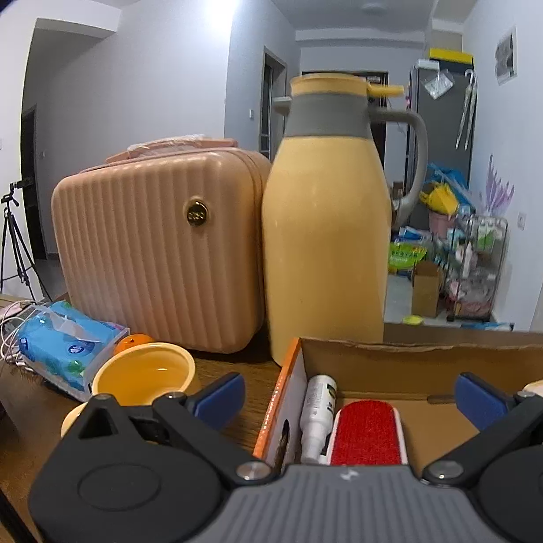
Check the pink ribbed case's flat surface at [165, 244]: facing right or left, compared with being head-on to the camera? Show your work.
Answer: Normal (right, down, forward): x=-0.26, y=0.35, z=-0.90
Result: left
